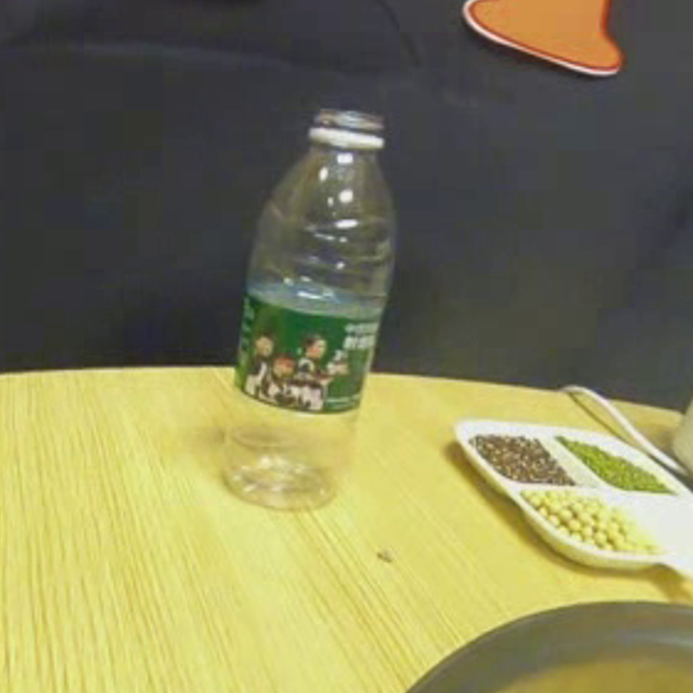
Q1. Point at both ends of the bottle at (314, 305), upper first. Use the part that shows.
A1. (343, 110) and (282, 506)

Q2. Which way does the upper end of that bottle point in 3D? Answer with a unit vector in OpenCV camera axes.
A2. [0.16, -0.97, -0.20]

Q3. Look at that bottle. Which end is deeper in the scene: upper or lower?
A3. The lower end

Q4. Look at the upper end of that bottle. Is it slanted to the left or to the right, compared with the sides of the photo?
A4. To the right

